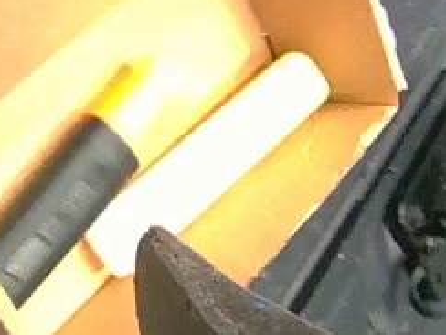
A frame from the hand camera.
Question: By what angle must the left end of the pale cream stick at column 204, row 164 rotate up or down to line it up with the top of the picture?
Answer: Turn it 40° up

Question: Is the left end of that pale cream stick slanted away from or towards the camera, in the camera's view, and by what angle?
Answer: 33° towards

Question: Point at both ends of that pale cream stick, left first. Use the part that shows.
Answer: column 95, row 254 and column 318, row 68

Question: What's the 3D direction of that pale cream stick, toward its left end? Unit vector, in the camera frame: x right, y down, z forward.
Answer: x=-0.64, y=0.55, z=-0.54

